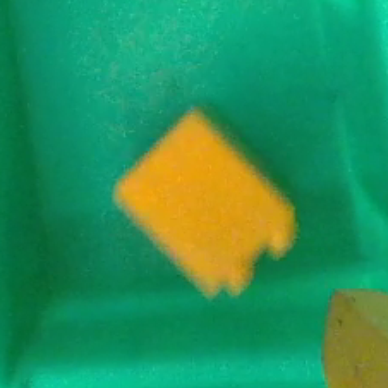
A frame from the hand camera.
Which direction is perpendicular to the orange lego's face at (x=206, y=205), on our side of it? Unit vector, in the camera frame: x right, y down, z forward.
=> (-0.10, 0.20, -0.97)
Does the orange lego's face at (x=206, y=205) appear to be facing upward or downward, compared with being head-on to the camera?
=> down
